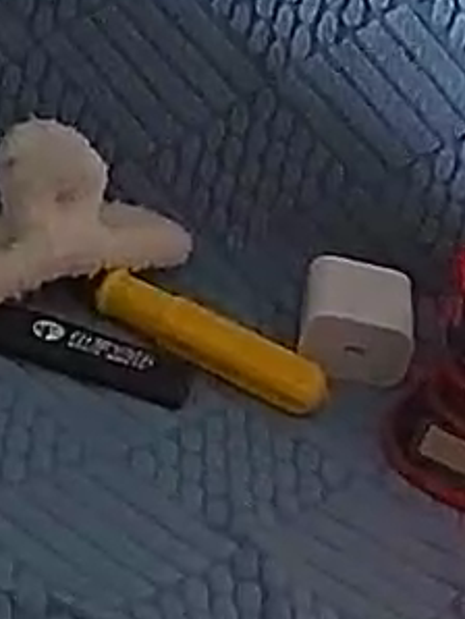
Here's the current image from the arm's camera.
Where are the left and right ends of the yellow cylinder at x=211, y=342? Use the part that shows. x=97, y=282 and x=326, y=402
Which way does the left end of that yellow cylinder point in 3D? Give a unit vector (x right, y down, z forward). (-0.86, -0.45, 0.24)
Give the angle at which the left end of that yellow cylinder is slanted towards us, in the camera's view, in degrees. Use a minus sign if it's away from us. -14
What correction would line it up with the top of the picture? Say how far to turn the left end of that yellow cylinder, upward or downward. turn it downward by 28°
